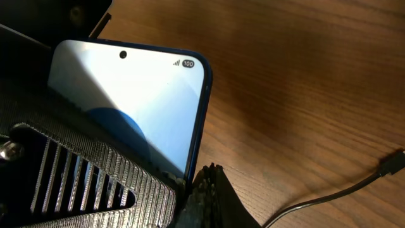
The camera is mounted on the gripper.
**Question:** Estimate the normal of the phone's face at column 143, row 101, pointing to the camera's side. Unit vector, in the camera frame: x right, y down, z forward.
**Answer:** x=-0.26, y=-0.05, z=-0.97

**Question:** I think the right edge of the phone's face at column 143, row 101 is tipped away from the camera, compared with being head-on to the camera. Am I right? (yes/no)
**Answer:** No

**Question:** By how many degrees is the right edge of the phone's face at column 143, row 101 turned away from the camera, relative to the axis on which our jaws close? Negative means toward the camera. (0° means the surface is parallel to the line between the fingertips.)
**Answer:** -15

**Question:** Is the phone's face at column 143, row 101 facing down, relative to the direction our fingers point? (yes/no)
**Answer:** No

